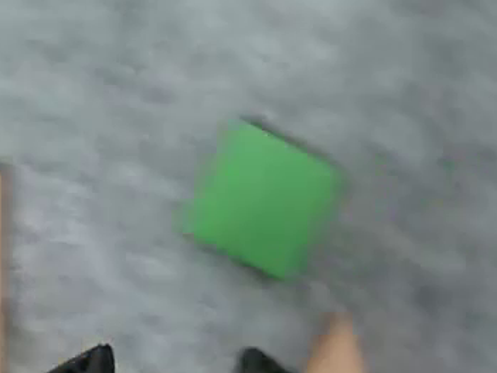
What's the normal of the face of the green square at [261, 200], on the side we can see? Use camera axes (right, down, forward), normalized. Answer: x=0.25, y=-0.06, z=-0.97
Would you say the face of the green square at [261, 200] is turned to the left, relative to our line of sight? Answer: no
